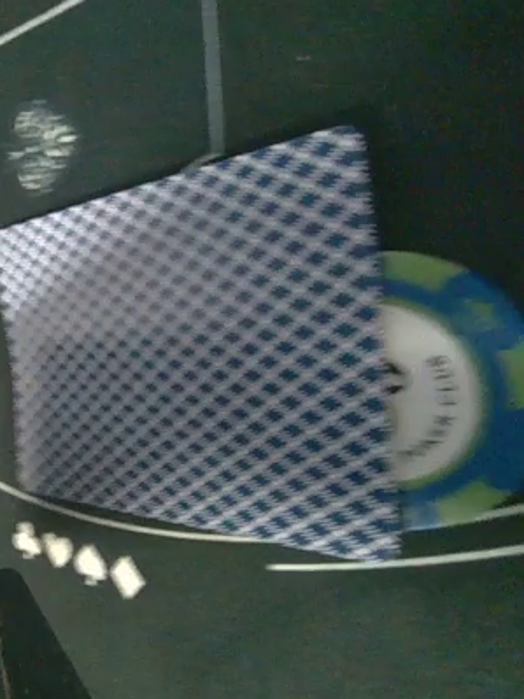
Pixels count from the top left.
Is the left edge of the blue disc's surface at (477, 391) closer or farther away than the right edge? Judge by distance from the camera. Farther away.
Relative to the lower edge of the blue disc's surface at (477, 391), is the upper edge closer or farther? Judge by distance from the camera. Closer.
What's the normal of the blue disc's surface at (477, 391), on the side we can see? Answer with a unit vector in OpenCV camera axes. x=-0.48, y=0.11, z=-0.87
